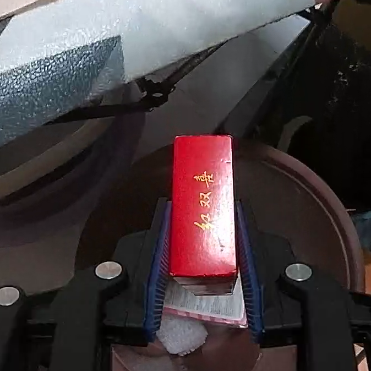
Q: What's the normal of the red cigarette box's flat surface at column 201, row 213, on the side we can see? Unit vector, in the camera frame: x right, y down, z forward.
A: [-0.03, -0.25, -0.97]
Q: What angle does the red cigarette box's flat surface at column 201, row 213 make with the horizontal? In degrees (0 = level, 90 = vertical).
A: 12 deg
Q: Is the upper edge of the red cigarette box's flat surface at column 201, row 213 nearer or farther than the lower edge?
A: Farther
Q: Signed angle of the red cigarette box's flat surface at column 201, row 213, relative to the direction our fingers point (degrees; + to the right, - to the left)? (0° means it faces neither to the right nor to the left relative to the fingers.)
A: 0
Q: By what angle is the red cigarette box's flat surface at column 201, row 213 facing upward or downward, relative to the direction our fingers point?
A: 41 deg upward
